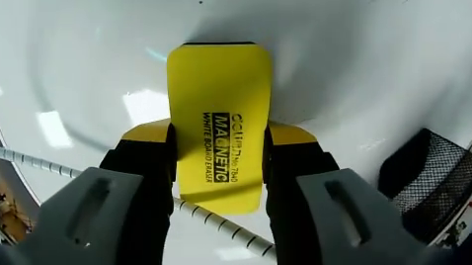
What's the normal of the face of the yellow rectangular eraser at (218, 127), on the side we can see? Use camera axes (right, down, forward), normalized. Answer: [0.11, 0.45, -0.89]
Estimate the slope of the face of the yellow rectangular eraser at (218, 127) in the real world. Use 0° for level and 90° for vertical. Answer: 4 degrees
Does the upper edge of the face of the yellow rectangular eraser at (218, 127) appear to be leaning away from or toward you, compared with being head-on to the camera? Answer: toward me
